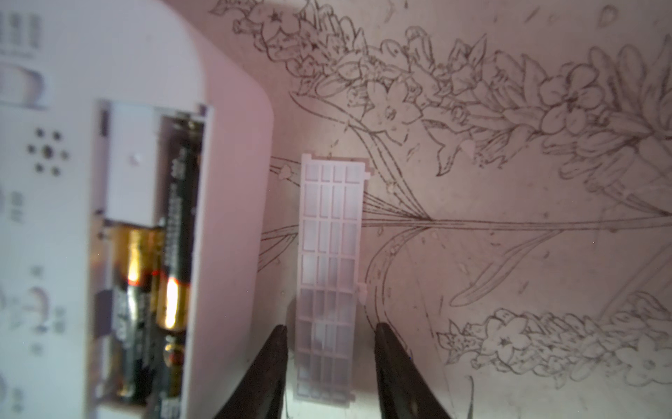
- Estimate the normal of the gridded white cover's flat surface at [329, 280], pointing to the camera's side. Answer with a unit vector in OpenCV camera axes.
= [-0.06, 0.12, -0.99]
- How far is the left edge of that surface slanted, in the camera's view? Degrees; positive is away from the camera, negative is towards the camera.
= 5
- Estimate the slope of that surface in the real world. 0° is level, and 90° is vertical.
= 1°
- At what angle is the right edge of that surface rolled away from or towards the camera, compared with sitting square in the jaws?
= 4° towards
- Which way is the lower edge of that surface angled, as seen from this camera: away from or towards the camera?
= away
